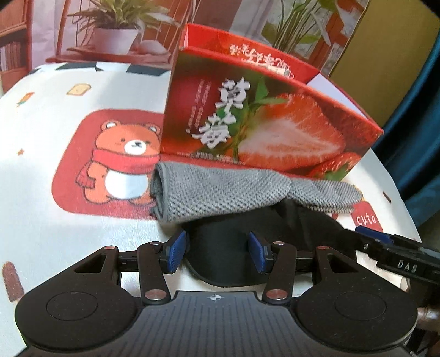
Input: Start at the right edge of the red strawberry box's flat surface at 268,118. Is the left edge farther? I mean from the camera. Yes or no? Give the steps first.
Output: Normal (right, down, forward): (0.10, 0.76, -0.65)
Result: No.
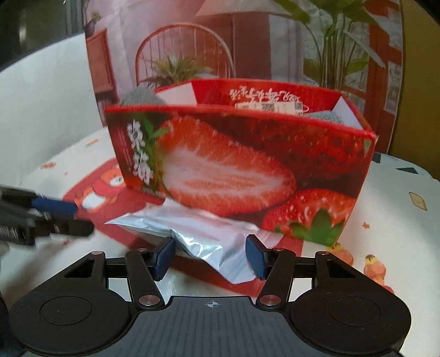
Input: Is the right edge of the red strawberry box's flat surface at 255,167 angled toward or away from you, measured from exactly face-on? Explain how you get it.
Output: Normal (right, down, forward): (-0.43, 0.52, -0.74)
Result: Toward.
